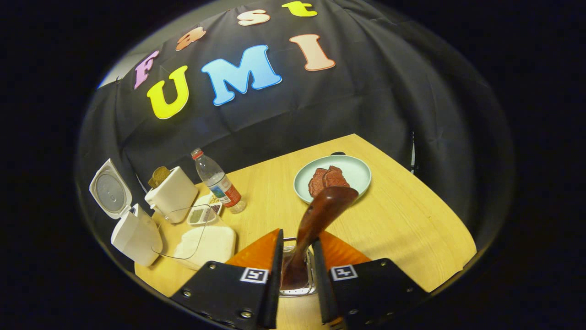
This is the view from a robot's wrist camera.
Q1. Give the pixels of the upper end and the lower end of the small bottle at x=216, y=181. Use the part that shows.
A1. x=194, y=149 and x=241, y=210

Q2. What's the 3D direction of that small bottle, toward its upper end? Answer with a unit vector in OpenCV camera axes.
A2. x=-0.39, y=-0.83, z=-0.39

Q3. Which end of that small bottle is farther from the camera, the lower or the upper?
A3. the lower end

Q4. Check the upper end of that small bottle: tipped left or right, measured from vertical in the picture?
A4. left

